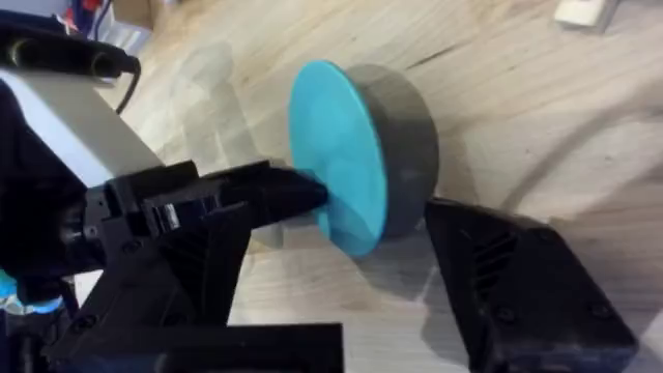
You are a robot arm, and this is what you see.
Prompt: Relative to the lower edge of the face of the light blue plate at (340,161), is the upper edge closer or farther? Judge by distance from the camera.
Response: Closer

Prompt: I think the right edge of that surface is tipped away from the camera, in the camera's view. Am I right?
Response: No

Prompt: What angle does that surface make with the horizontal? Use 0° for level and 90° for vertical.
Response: 25 degrees

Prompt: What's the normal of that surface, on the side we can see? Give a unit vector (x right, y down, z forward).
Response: [-0.88, 0.24, -0.40]

